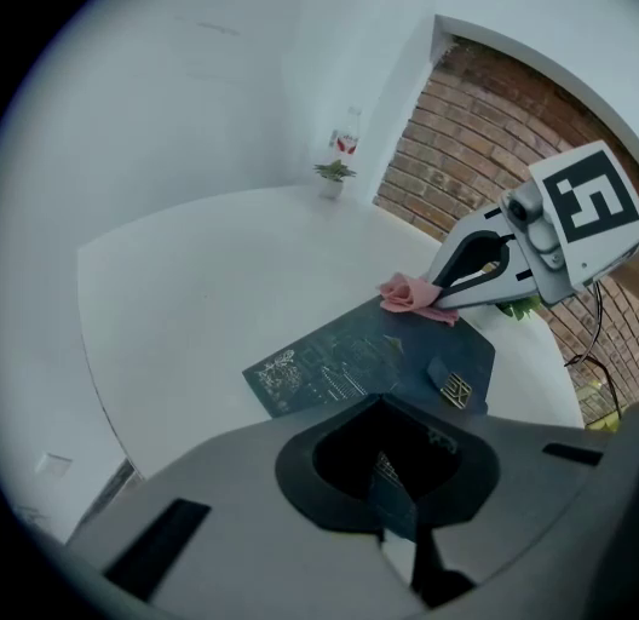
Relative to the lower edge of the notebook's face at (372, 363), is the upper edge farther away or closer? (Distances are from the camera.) farther away
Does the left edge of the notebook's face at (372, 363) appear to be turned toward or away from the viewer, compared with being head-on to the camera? toward the viewer
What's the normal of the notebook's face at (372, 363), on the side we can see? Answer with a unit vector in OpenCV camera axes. x=0.15, y=-0.66, z=-0.74
